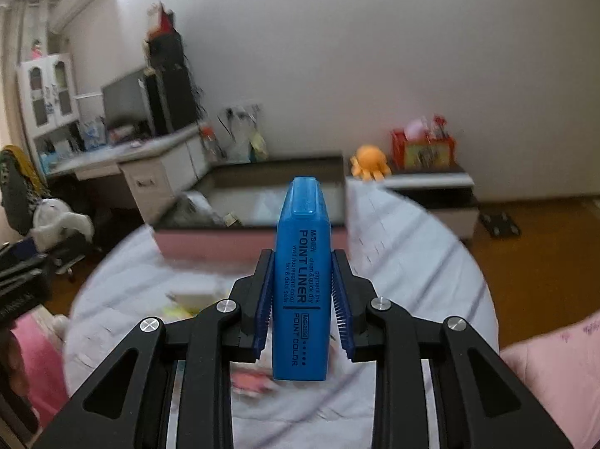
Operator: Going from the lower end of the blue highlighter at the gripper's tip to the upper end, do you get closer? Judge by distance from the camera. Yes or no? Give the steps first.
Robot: Ends: upper 301,176; lower 301,380
Axis, lower to upper (right, down, forward): x=0.00, y=-0.89, z=0.45
Result: no
